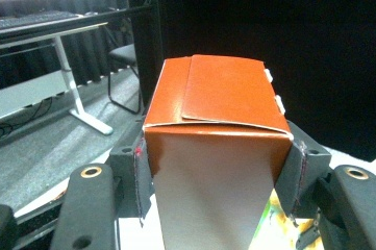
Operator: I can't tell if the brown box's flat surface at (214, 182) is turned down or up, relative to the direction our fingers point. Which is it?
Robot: Down.
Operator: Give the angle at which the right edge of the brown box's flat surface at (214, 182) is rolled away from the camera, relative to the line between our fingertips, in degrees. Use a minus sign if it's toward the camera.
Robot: -3
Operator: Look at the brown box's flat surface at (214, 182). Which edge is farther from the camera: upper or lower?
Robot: Lower.
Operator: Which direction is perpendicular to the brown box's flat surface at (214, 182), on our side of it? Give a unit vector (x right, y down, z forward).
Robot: (-0.05, 0.58, -0.81)
